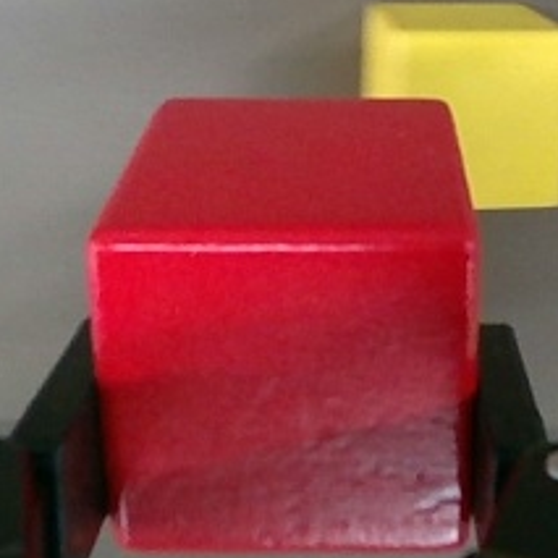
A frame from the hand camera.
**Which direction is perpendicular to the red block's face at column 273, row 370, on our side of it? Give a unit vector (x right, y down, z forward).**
(-0.08, 0.45, -0.89)

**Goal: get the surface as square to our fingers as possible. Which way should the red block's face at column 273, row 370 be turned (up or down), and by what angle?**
turn it 6° up

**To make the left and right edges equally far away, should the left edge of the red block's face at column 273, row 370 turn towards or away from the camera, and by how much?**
turn it 6° towards the camera

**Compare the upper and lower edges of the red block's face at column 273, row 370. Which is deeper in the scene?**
lower

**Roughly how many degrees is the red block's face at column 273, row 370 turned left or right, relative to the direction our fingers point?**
1° left

